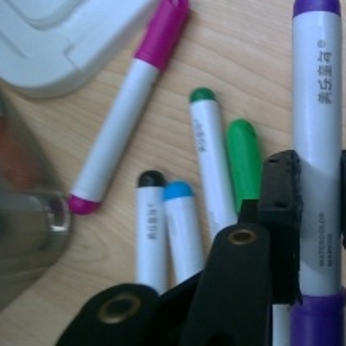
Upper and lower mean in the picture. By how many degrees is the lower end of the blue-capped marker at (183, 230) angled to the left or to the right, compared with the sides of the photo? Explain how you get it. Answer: Ends: lower (191, 280); upper (176, 182)
Result: right by 9 degrees
